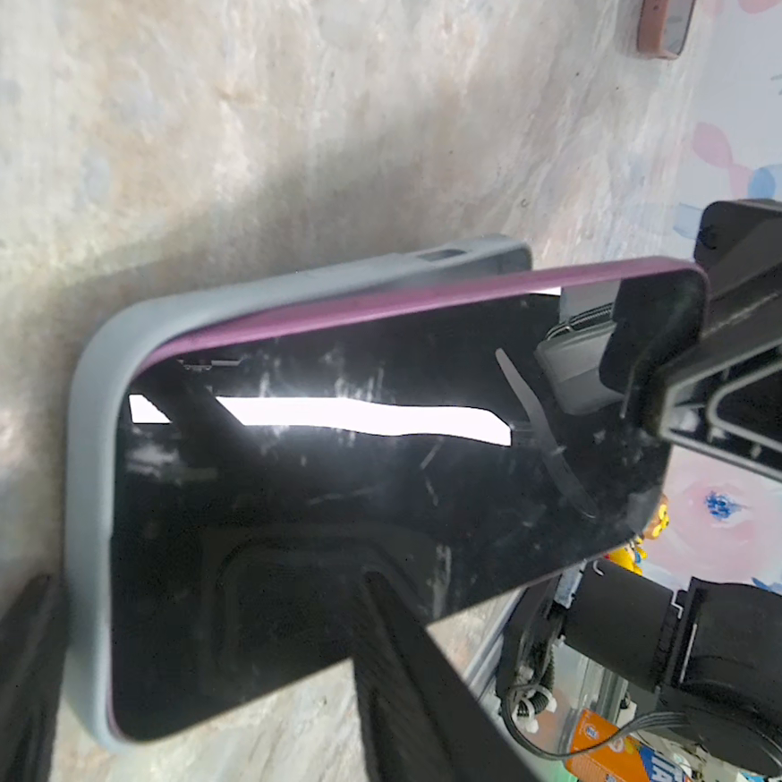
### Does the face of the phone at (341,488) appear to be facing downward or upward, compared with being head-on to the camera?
downward

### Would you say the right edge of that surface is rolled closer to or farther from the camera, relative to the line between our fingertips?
farther from the camera

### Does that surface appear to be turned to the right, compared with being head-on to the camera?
yes

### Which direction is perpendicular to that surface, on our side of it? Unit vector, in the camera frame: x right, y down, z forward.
[0.68, 0.35, -0.64]

